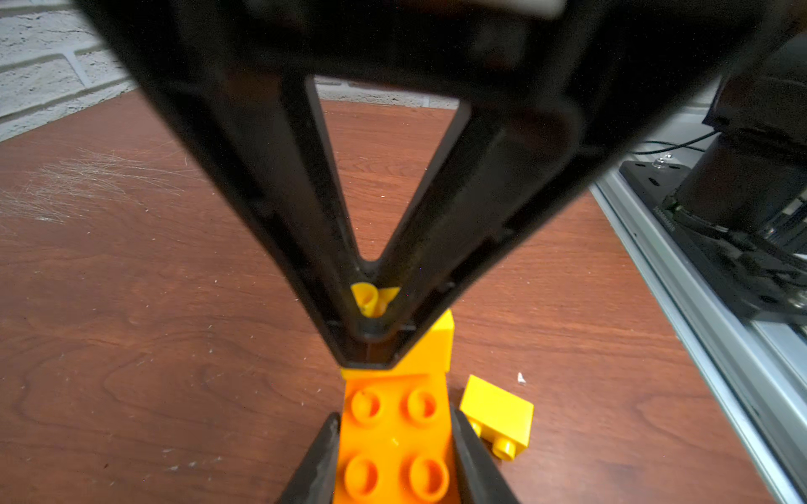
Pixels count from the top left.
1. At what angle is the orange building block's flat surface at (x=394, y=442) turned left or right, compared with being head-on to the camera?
left by 3 deg
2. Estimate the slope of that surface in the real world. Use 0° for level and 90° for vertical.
3 deg
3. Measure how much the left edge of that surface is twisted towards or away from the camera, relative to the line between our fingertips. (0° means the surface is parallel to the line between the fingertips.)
away by 2 deg
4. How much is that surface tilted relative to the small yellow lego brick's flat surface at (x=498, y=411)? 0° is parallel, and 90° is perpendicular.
6 deg
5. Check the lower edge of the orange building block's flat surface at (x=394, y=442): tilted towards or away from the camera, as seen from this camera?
towards
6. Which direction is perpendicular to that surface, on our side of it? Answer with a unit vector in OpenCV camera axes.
x=-0.02, y=-0.75, z=-0.66
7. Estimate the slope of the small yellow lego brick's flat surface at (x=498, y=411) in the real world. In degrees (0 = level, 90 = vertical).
3 deg
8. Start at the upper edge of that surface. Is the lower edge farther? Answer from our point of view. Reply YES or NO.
NO
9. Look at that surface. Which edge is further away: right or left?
right
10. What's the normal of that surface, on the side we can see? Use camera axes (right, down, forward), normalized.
x=0.07, y=-0.73, z=-0.68
